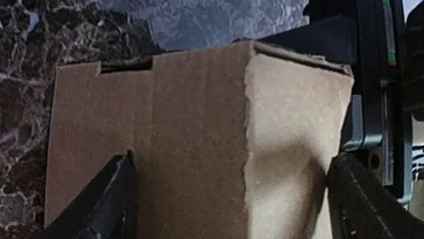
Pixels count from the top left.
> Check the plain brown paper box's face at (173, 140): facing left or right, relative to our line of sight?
Left
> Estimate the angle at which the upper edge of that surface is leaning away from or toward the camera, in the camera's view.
Toward by 4°
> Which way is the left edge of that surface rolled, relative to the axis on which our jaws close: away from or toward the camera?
Away
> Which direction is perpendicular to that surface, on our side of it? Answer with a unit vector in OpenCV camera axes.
[-0.65, 0.02, -0.76]
